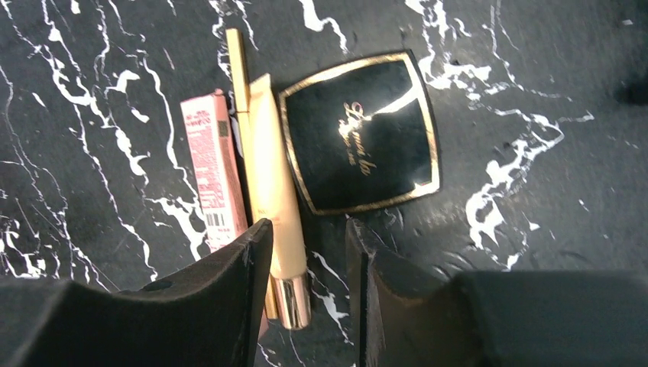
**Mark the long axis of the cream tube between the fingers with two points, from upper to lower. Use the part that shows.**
column 255, row 75 and column 302, row 328

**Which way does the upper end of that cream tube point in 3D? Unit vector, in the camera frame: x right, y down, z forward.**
x=-0.16, y=-0.98, z=-0.13

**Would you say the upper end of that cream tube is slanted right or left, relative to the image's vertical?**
left

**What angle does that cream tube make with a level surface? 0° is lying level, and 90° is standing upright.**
1°

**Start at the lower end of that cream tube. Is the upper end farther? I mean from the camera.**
no

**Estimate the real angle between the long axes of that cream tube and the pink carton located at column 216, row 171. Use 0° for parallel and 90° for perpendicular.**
1°

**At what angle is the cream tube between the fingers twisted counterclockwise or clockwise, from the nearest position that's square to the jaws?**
counterclockwise by 12°

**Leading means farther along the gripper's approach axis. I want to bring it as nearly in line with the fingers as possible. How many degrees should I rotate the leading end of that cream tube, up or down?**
turn it down by 48°

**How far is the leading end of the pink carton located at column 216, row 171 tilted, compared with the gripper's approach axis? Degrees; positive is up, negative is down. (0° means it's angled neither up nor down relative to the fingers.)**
47

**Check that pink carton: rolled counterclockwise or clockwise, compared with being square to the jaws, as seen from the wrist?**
counterclockwise

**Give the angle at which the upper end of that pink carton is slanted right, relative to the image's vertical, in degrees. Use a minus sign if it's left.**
-11

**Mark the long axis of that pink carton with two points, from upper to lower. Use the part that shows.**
column 200, row 91 and column 231, row 247

